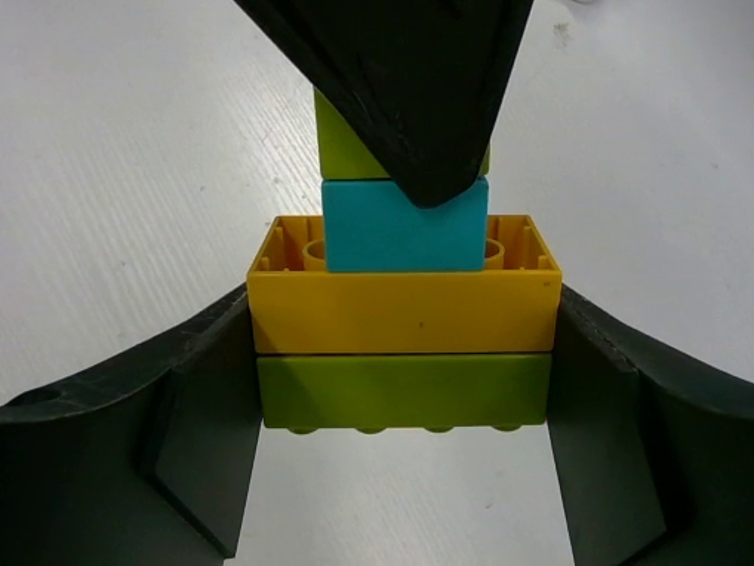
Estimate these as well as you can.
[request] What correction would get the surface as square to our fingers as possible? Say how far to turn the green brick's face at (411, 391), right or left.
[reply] Turn it 2° left.
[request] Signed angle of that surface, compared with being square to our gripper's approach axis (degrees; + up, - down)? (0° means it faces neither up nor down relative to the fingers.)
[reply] 26
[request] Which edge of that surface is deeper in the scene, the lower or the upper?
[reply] Lower.
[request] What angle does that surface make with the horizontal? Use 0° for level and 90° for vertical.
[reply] 45°.
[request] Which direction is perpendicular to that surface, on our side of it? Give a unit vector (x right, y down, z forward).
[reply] (-0.02, 0.51, -0.86)
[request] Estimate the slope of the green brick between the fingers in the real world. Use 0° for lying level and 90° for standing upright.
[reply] 13°.
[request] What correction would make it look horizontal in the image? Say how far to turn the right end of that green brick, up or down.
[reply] Turn it 1° down.
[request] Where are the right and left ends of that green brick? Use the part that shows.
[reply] (553, 389) and (256, 395)
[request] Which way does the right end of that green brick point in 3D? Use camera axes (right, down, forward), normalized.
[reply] (1.00, -0.02, -0.02)
